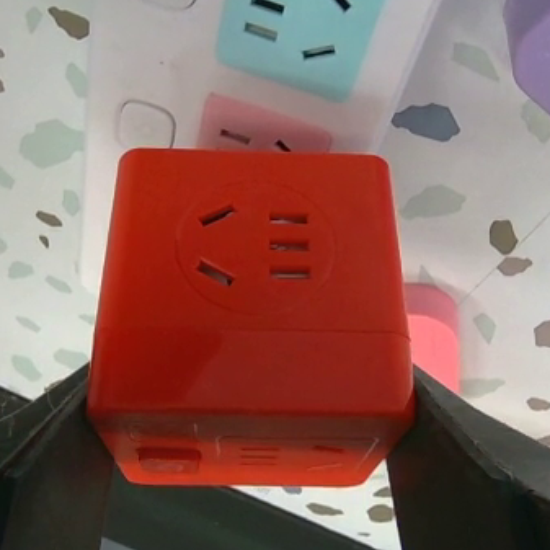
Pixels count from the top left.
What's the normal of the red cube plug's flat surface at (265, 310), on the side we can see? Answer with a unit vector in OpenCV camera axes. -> x=0.04, y=-0.46, z=-0.89
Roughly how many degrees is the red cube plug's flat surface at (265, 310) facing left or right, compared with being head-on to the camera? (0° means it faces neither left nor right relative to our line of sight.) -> right by 2°
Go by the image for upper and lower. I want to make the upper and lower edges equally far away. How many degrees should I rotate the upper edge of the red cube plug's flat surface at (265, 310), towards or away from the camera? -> turn it towards the camera by 24°
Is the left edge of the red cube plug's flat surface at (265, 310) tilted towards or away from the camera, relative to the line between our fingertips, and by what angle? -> towards the camera by 1°
